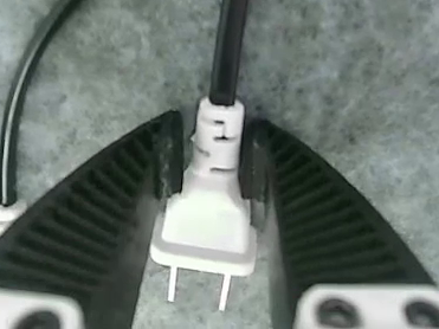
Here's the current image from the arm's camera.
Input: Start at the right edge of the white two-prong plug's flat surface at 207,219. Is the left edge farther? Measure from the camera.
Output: yes
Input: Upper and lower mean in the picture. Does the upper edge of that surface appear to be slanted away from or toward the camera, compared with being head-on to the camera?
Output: toward
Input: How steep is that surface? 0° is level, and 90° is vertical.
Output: 5°
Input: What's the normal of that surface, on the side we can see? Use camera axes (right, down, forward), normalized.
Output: (-0.10, 0.50, -0.86)
